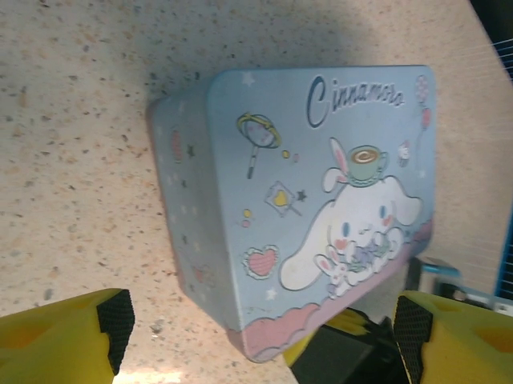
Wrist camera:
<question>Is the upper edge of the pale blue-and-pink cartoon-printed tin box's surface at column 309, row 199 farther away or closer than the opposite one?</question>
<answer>Closer</answer>
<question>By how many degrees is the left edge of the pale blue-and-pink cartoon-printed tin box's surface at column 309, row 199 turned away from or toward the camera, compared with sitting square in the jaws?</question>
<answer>36° toward</answer>
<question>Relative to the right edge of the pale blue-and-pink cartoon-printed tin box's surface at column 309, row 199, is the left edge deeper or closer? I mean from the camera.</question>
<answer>Closer</answer>
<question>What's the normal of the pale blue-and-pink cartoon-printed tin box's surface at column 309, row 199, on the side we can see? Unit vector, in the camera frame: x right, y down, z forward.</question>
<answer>(0.58, 0.11, -0.81)</answer>
